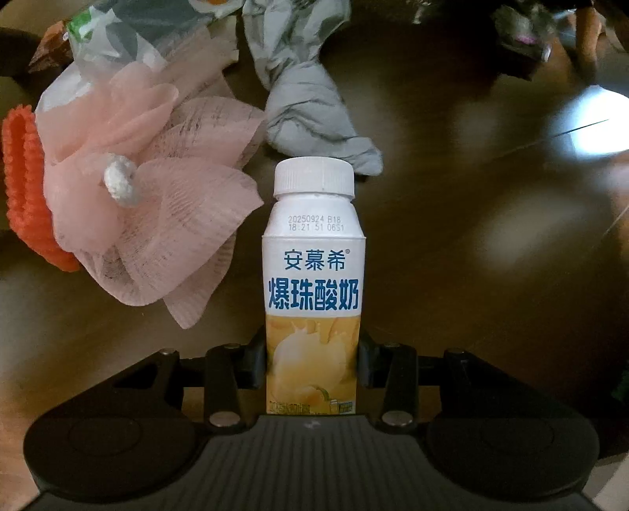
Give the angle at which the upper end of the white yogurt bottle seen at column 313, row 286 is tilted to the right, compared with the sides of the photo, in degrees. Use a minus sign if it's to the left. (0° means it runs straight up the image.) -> 1
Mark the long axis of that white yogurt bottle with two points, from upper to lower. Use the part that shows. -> column 316, row 156 and column 310, row 416
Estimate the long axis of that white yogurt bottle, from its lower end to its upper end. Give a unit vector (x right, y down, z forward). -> x=0.02, y=-0.99, z=0.10
